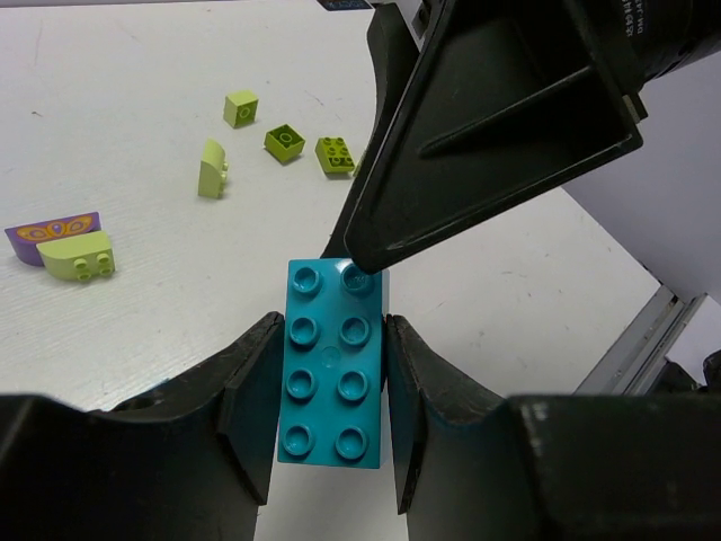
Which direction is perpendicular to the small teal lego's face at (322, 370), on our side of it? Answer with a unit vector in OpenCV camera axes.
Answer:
[-0.09, -0.26, -0.96]
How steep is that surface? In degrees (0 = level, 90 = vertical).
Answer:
32°
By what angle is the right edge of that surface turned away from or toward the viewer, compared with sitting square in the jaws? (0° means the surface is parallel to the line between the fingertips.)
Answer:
6° toward the viewer
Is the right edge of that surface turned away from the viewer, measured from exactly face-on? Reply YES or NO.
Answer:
NO
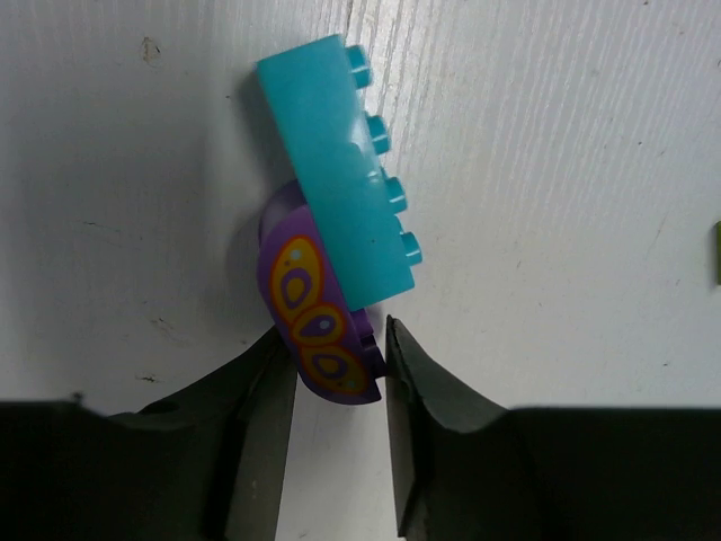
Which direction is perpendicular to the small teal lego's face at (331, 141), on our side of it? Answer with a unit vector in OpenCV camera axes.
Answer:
[0.15, 0.25, -0.96]
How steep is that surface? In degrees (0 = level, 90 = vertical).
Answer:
9°
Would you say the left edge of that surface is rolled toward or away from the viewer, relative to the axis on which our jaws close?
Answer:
toward the viewer
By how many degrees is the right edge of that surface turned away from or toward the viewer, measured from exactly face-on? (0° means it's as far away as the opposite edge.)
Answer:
5° away from the viewer
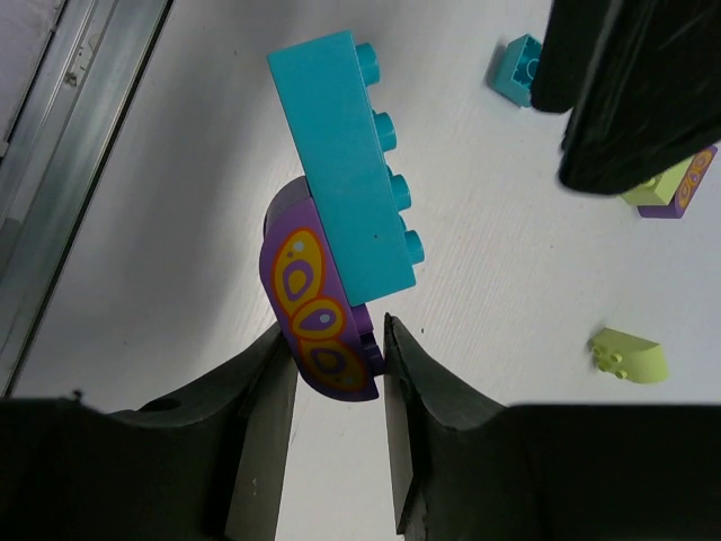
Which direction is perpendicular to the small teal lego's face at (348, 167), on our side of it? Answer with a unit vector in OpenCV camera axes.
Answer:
[0.12, 0.36, -0.92]
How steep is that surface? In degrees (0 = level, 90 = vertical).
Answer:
18°
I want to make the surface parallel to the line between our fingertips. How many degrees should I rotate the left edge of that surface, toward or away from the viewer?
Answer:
turn it 7° away from the viewer
